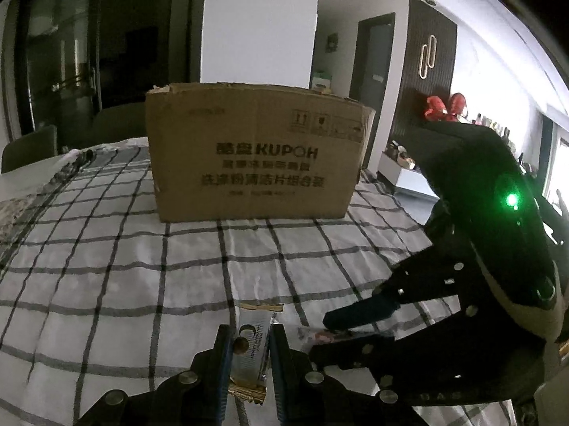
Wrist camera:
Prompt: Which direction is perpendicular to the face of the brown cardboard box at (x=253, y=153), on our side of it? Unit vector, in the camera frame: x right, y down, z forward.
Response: [0.24, 0.57, -0.79]

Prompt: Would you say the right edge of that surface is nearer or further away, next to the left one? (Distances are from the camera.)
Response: Further away.

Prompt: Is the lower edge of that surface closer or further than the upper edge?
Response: Further.

